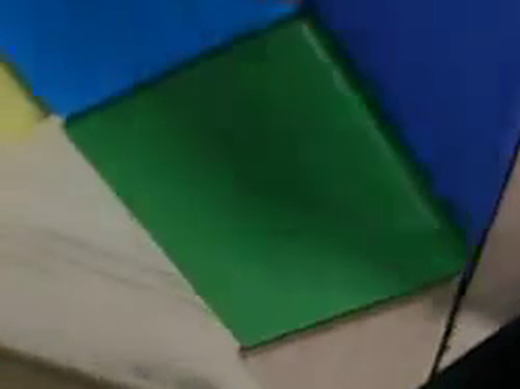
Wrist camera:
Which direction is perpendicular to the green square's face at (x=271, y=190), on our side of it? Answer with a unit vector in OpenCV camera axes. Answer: x=-0.43, y=0.51, z=-0.75
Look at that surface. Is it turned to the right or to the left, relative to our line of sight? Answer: To the left
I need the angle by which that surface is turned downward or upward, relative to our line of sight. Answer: 34 degrees downward
